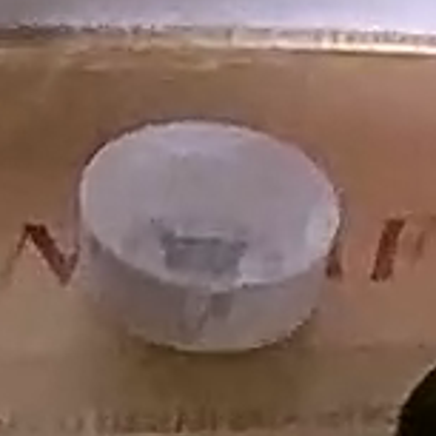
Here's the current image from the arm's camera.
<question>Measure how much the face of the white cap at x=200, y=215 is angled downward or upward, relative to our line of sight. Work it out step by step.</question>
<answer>Normal (right, down, forward): [0.16, -0.69, -0.70]
Result: 45 degrees upward</answer>
